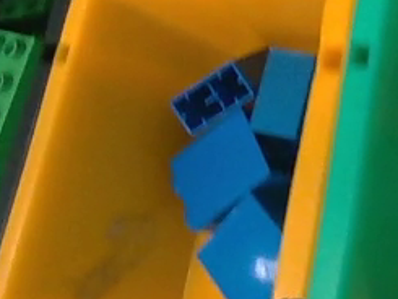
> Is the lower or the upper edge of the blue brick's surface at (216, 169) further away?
The upper edge.
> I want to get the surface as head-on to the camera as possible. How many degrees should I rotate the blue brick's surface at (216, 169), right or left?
Turn it right by 40 deg.
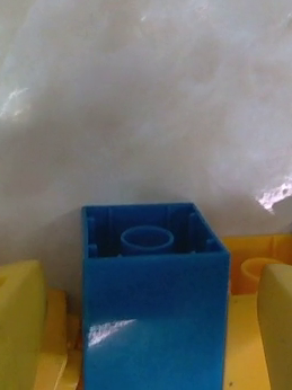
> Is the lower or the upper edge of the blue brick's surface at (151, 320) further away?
The lower edge.
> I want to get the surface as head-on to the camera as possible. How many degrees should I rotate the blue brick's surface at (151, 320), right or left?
Turn it left by 10 deg.
